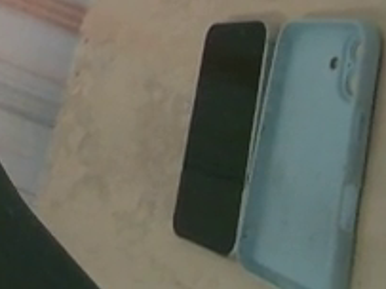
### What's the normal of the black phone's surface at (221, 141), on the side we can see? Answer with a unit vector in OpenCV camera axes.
[-0.82, -0.24, -0.52]

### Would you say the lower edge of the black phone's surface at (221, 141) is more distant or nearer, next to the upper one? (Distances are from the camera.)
nearer

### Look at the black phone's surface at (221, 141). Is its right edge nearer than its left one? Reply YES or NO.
YES

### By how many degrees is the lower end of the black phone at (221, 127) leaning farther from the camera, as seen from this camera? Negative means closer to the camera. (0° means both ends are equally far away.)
-5

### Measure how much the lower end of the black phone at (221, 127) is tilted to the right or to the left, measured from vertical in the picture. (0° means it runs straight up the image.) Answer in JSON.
{"direction": "left", "degrees": 10}

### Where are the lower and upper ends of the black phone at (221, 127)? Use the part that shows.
(200, 246) and (241, 16)

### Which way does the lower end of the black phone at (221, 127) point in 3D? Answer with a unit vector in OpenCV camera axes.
[-0.25, 0.97, -0.06]

